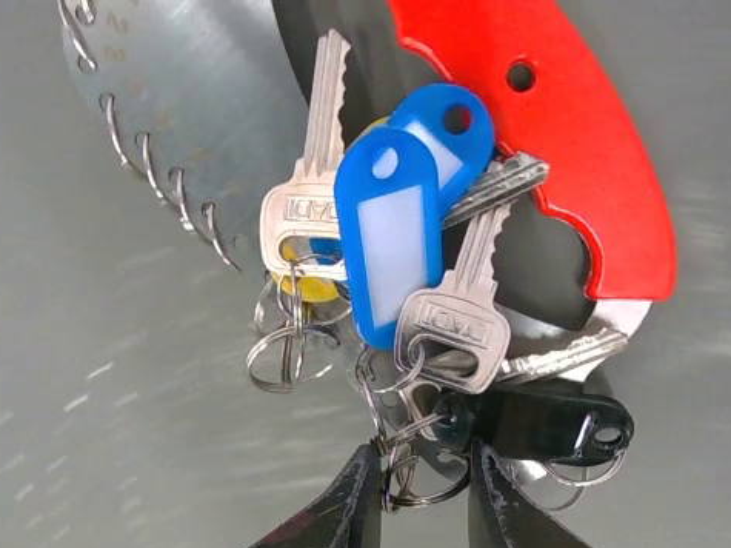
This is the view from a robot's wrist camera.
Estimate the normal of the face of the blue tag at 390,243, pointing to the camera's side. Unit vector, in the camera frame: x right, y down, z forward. (0.15, 0.26, -0.96)
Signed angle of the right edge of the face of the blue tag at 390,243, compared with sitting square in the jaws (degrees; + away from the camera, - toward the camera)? 15
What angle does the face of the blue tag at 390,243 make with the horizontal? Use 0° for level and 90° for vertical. 26 deg
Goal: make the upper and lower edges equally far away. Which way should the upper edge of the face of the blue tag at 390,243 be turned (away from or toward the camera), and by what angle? turn it away from the camera by 12 deg
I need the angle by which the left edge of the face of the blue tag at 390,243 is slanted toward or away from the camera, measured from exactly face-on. toward the camera by 11 deg
